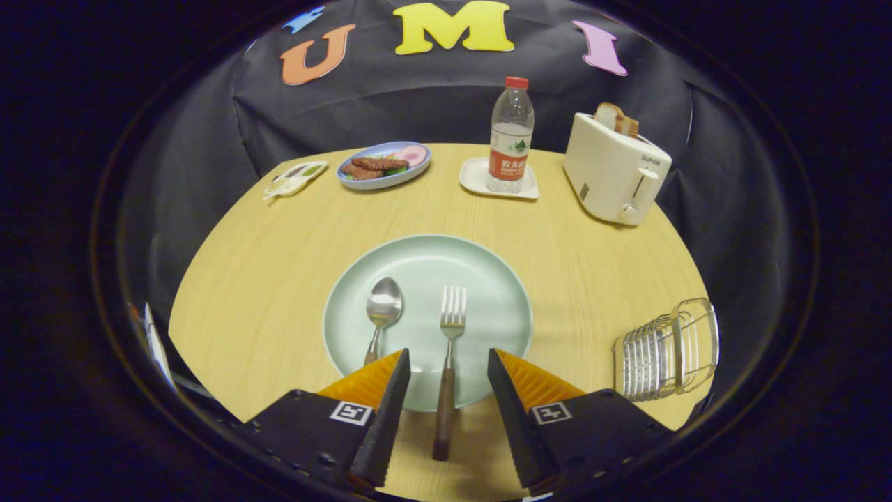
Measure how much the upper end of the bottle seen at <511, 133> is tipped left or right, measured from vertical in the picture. Right by 6°
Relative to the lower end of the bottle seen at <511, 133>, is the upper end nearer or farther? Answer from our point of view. Nearer
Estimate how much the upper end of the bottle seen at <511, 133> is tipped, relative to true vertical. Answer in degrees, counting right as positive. -1
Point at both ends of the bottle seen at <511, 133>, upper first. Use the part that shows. <516, 77> and <504, 192>
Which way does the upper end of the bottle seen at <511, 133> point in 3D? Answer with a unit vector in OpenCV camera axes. [-0.04, -0.67, -0.74]
